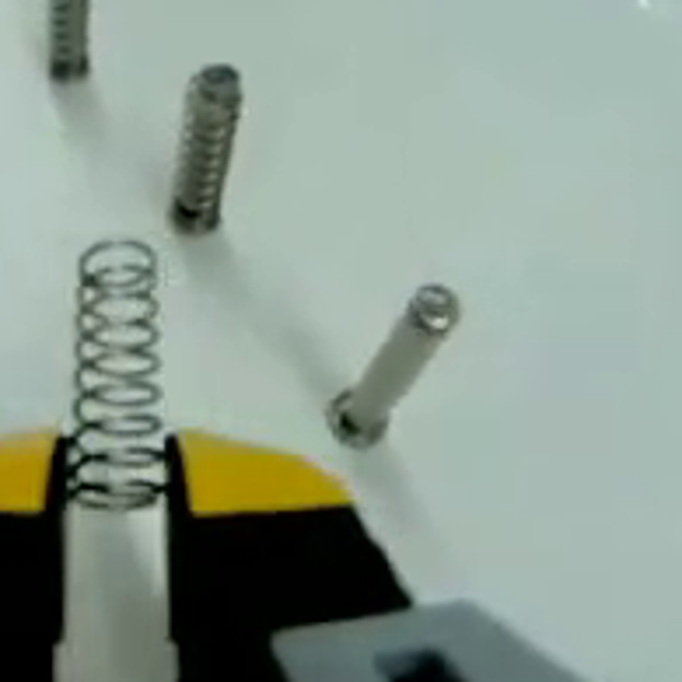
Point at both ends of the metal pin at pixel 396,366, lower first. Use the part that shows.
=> 341,440 and 448,289
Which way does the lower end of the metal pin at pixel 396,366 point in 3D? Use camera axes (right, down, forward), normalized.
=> x=-0.28, y=0.51, z=0.81
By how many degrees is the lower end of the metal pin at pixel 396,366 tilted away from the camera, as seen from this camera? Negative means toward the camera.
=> 55
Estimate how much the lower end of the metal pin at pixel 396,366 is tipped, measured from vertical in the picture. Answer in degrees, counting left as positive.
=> 35
